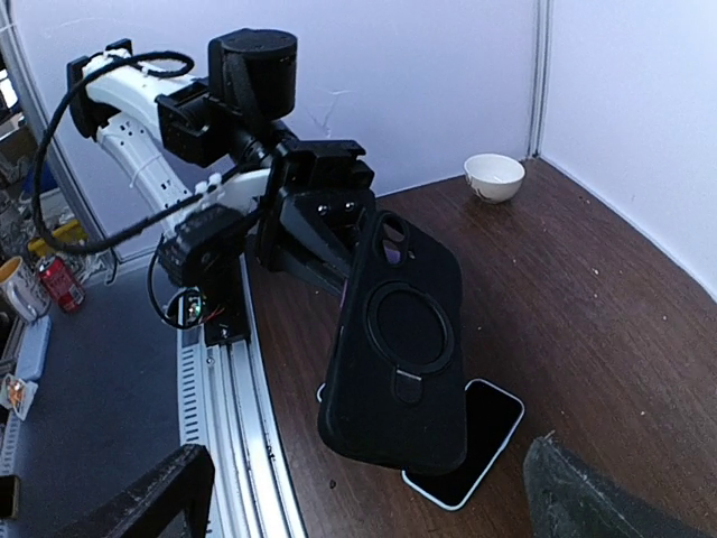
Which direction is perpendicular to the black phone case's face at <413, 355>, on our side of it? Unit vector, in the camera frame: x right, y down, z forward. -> (0.46, -0.54, -0.71)
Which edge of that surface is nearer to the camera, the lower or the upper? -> Lower
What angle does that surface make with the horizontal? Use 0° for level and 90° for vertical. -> 35 degrees
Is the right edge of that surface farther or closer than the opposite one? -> Farther
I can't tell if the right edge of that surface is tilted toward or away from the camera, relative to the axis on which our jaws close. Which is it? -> Away
